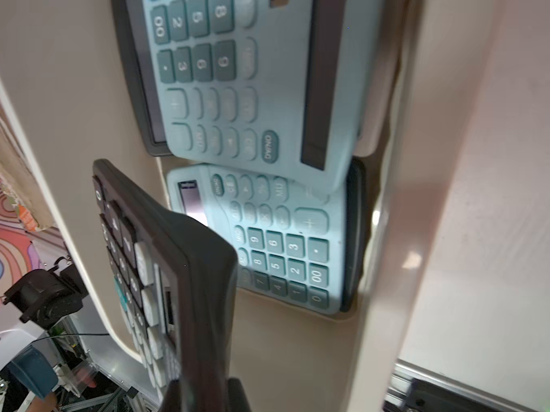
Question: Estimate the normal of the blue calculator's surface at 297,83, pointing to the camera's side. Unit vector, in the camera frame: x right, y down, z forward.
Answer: x=-0.59, y=0.38, z=-0.71

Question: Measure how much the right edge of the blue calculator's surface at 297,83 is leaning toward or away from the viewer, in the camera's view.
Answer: toward by 33 degrees

